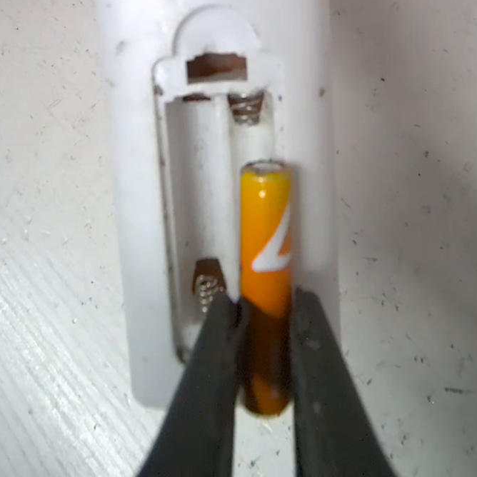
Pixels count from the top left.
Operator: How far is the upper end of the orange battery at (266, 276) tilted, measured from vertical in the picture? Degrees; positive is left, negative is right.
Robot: 1
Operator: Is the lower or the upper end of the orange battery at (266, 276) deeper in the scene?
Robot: Lower
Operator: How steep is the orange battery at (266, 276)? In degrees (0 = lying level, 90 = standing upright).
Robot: 20 deg
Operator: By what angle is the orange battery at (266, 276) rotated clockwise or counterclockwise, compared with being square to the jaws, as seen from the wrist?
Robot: 1 deg counterclockwise
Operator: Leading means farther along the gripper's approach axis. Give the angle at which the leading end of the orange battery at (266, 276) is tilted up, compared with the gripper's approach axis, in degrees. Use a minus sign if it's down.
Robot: 61
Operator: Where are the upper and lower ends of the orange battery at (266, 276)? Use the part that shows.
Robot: (264, 161) and (268, 415)
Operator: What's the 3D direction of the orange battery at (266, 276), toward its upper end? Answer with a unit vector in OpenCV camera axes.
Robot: (-0.02, -0.95, -0.33)
